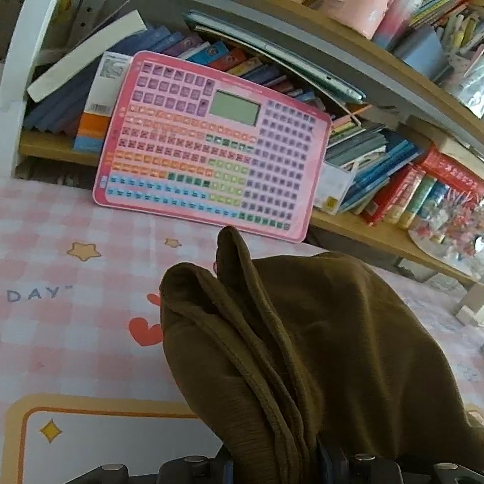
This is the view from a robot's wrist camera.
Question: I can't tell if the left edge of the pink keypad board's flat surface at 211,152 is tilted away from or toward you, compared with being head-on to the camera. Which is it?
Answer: toward

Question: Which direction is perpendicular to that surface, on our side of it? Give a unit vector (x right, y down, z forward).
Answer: (0.40, 0.09, -0.91)

